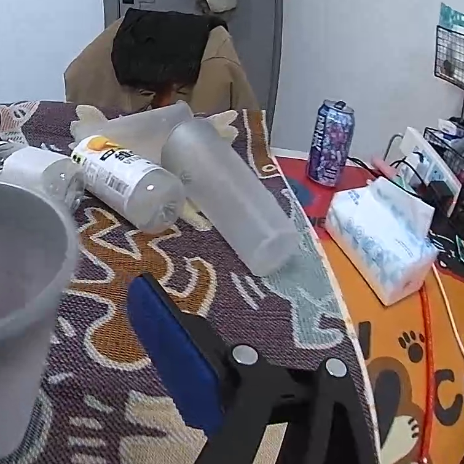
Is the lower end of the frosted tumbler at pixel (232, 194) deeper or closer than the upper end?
closer

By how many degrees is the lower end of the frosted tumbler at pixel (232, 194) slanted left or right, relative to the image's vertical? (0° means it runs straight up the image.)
right by 38 deg

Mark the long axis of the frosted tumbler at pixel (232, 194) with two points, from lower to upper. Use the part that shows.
(283, 264) and (175, 128)

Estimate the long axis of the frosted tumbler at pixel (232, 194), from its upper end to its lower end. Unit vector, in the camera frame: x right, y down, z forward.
x=0.53, y=0.69, z=-0.49

